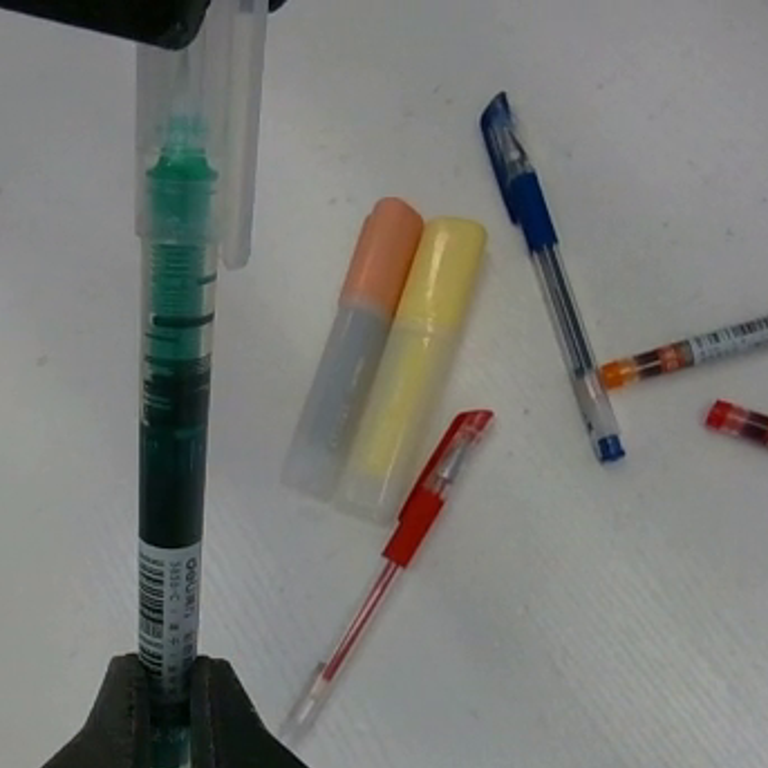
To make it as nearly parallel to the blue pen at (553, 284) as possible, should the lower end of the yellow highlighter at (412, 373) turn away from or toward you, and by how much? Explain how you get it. Ends: lower (365, 517); upper (462, 218)
Axis, upper to lower (right, down, forward): (-0.29, 0.95, -0.15)
Other ends: lower (613, 461); upper (491, 98)
Other axis, upper to lower: (0.28, 0.92, -0.29)
Result: turn it 8° toward me
